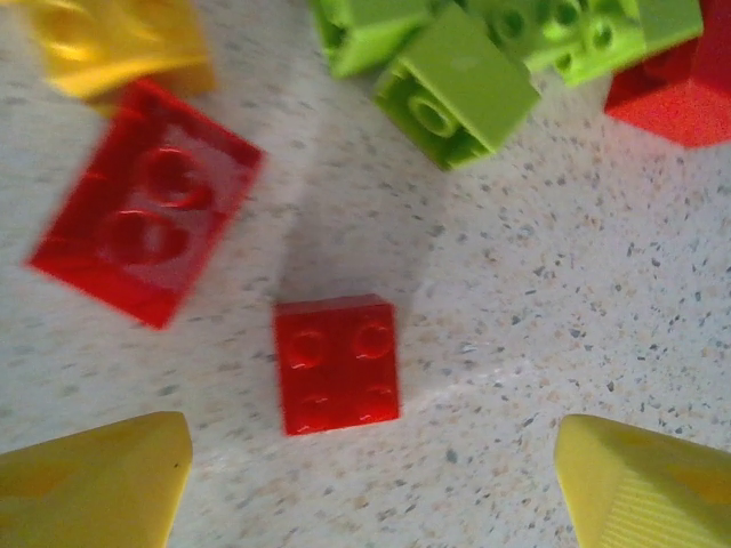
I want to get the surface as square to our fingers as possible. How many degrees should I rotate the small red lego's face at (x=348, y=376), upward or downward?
turn it 21 deg down

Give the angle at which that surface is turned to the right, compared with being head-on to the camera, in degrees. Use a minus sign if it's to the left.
10

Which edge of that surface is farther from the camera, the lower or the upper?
lower

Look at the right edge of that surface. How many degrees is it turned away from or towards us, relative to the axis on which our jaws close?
13 deg away

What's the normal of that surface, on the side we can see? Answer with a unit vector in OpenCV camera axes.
x=0.21, y=0.10, z=-0.97

